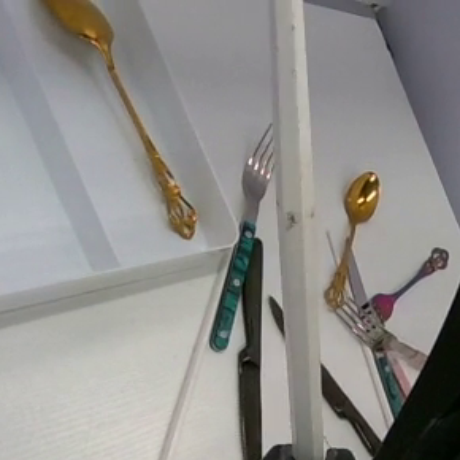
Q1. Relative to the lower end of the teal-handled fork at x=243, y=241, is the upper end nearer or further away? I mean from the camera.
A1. further away

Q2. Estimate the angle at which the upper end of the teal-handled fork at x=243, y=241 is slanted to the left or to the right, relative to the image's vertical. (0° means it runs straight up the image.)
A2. 13° right

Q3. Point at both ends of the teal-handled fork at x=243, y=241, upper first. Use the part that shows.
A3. x=269, y=125 and x=219, y=351

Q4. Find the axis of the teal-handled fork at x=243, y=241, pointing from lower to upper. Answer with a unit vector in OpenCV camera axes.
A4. [0.19, -0.73, 0.65]

